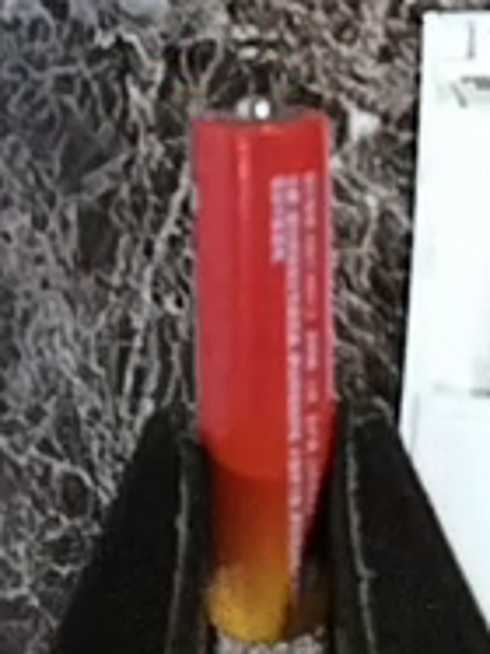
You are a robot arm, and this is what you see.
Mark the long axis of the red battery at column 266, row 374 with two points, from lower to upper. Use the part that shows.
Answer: column 264, row 641 and column 267, row 106
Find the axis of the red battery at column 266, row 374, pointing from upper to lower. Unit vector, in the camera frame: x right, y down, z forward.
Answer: x=0.00, y=0.97, z=0.23
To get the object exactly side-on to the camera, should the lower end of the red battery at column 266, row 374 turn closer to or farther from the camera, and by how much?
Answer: Turn it 16 deg closer to the camera.
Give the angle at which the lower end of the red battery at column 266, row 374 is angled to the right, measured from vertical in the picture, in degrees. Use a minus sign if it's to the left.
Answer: 0
